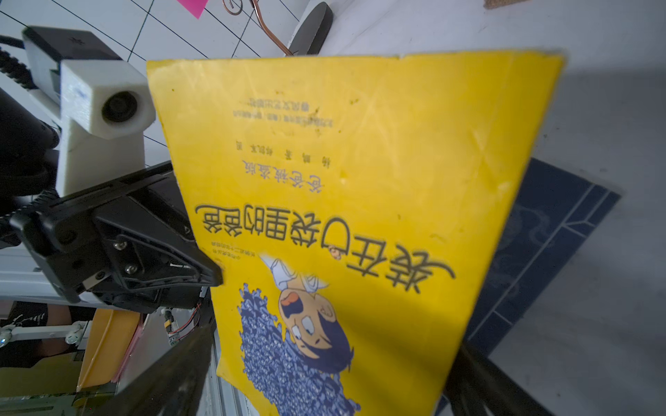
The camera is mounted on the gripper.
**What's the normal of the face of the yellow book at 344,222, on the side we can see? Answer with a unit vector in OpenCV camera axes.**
(-0.47, 0.33, -0.82)

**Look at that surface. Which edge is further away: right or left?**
left

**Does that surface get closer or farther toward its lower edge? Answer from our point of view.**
farther

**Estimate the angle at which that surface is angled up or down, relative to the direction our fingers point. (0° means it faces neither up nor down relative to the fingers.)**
4° up

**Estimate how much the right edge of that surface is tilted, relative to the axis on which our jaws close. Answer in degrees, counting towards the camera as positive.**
29

